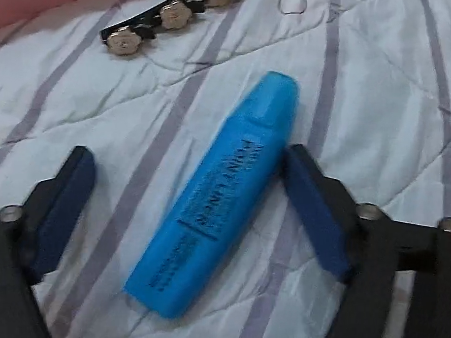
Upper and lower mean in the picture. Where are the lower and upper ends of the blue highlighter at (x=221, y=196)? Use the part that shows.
(x=147, y=310) and (x=284, y=74)

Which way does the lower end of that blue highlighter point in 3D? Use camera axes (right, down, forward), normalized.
[-0.46, 0.83, -0.32]

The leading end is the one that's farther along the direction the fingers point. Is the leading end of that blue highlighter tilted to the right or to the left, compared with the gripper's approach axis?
right

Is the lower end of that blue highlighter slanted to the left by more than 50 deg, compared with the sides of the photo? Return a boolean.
false

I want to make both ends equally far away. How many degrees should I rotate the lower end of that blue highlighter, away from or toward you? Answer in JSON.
{"turn": "away", "degrees": 17}

